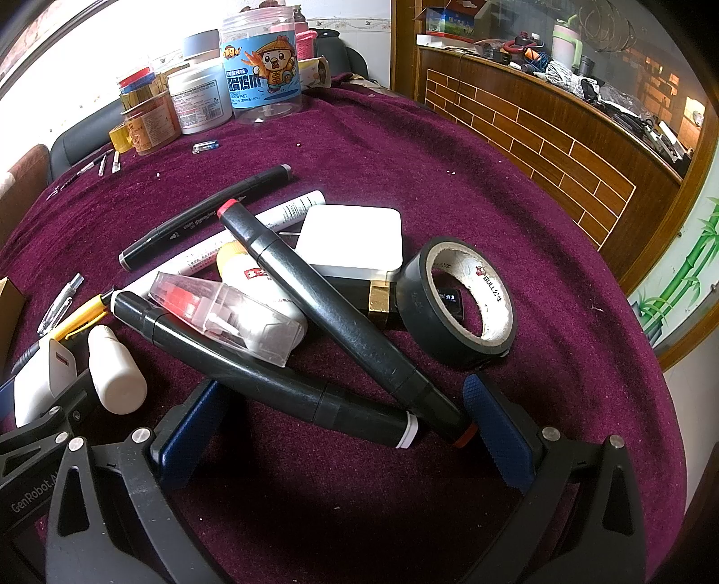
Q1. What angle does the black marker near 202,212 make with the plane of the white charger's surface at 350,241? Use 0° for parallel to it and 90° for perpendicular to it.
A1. 0°

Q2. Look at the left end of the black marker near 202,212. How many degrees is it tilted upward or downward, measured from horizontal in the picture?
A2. downward by 30°

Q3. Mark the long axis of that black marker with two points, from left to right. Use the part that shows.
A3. 121,266 and 290,168

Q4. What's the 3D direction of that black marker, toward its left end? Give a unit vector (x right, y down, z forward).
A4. [-0.75, 0.53, -0.39]

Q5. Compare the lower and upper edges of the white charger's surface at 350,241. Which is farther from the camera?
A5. the upper edge

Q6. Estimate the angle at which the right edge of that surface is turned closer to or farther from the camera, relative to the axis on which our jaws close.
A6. closer to the camera by 2°

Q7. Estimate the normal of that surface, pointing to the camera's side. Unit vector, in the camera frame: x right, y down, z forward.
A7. [0.02, -0.57, -0.82]

